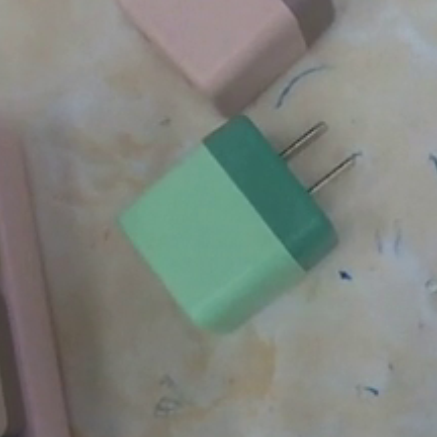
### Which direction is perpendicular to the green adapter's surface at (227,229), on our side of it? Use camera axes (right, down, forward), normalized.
[-0.24, -0.22, -0.95]

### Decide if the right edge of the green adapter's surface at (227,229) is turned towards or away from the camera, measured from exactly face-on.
towards

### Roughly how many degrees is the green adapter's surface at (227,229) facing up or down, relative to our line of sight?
up by 13°

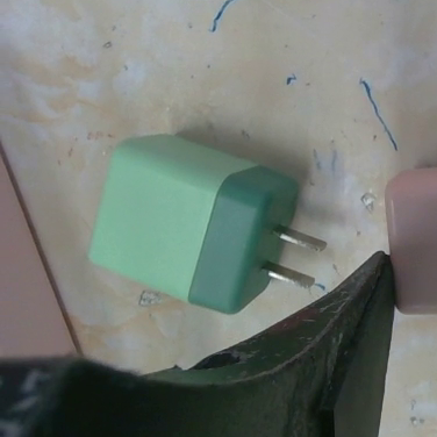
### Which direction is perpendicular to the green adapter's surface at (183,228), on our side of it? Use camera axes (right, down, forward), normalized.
[-0.47, 0.25, -0.85]

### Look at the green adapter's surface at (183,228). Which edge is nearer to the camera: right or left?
right

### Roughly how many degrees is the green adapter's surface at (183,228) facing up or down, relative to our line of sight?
down by 18°

